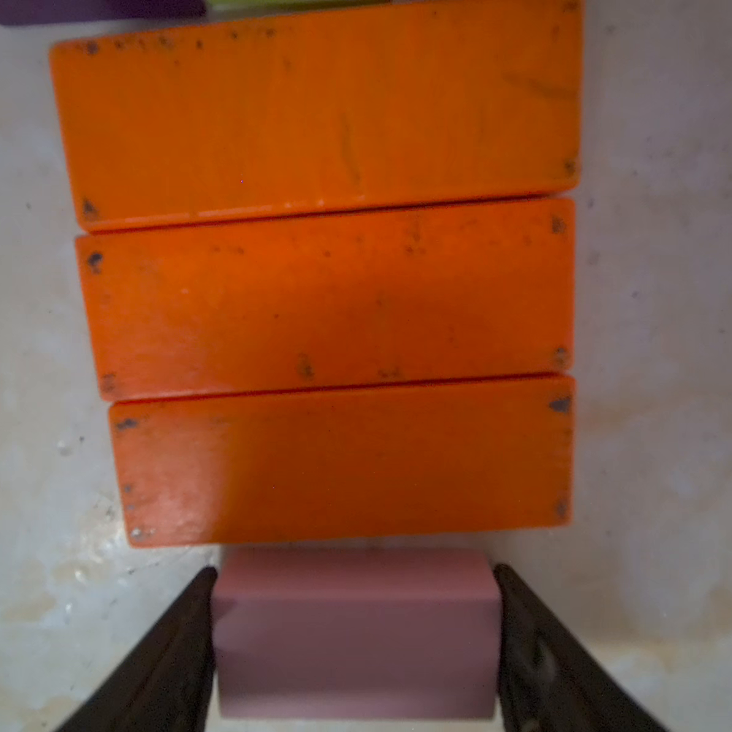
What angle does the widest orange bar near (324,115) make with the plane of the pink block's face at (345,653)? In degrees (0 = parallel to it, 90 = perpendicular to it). 0 deg
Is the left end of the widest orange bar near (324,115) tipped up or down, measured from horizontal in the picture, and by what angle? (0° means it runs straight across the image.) 3 deg down
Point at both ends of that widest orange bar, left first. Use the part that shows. (50,131) and (591,101)
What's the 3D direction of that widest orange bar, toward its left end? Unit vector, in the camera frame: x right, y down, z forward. [-1.00, 0.04, -0.02]
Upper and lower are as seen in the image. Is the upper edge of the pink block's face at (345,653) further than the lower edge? no
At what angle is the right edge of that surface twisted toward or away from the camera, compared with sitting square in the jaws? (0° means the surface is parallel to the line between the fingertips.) 1 deg toward
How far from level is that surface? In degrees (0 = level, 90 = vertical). 4 deg
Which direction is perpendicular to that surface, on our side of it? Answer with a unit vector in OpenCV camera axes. [0.02, 0.10, -0.99]
